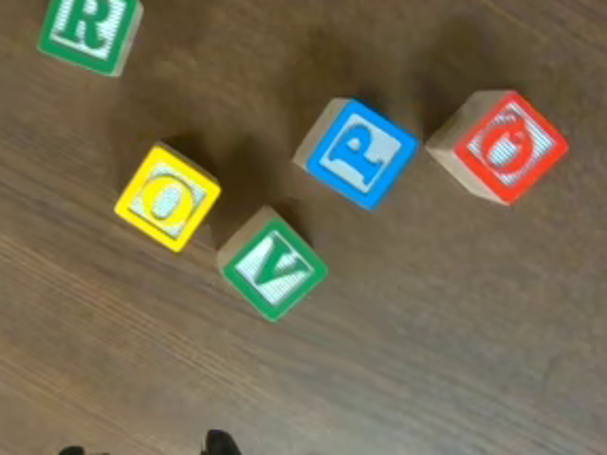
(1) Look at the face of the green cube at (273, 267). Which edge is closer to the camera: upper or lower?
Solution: The upper edge.
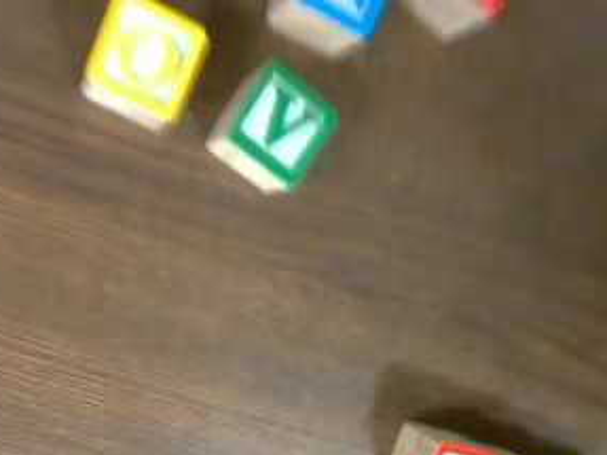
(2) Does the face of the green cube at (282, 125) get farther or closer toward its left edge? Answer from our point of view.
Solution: Closer.
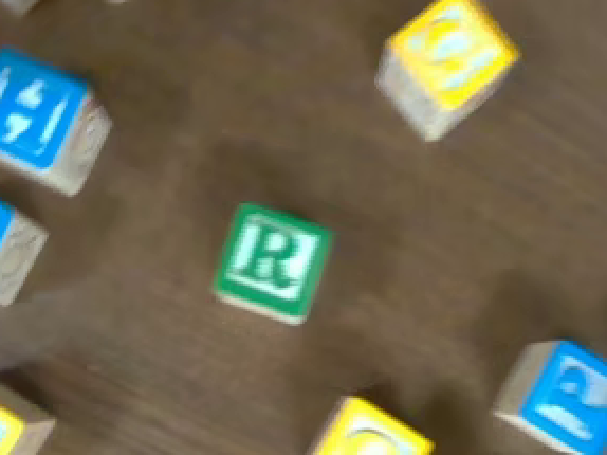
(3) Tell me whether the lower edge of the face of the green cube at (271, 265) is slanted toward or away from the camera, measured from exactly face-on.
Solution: Toward the camera.
